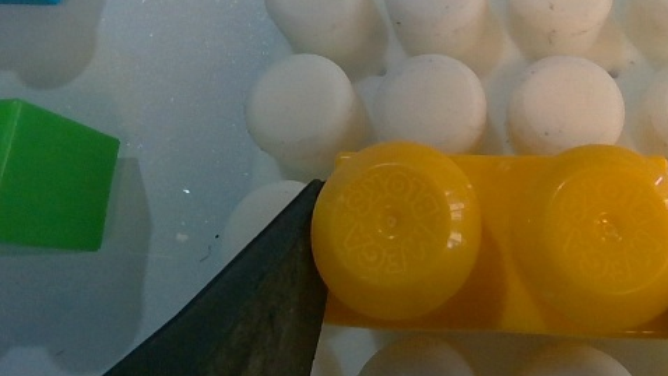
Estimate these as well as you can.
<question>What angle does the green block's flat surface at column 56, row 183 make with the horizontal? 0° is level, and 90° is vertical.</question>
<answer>86 deg</answer>
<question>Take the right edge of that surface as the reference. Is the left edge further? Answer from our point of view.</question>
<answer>no</answer>
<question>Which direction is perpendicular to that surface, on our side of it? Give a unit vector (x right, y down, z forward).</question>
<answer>x=0.98, y=-0.01, z=-0.18</answer>
